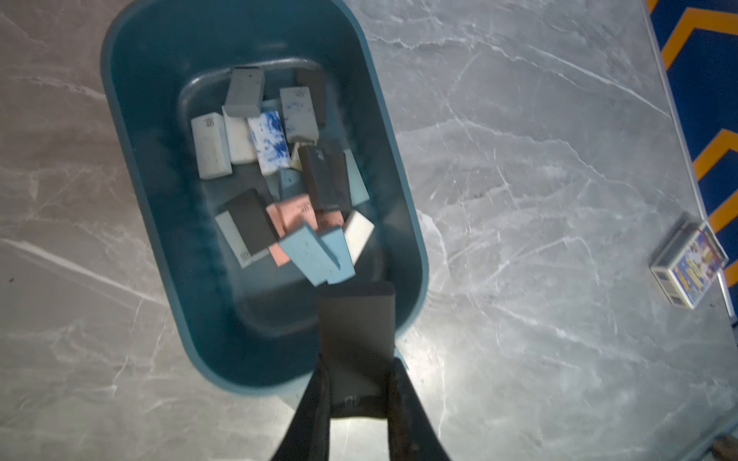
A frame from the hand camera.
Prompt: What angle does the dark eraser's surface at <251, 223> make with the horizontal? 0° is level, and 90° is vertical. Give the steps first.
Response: Normal (right, down, forward): (-0.02, 0.13, -0.99)
Up: (0.25, -0.02, -0.97)
Result: 18 degrees

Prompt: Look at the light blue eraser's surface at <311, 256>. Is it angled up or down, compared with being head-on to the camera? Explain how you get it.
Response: Normal (right, down, forward): (0.16, 0.50, -0.85)
Result: down

